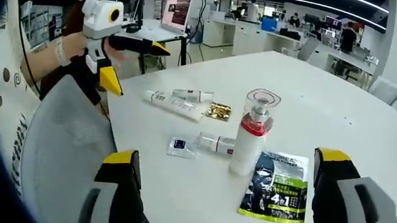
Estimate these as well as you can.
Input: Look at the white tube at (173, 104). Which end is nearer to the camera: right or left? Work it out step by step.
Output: Ends: right (204, 114); left (144, 93)
Axis, left to right (right, down, forward): (0.93, 0.30, -0.22)
Result: right
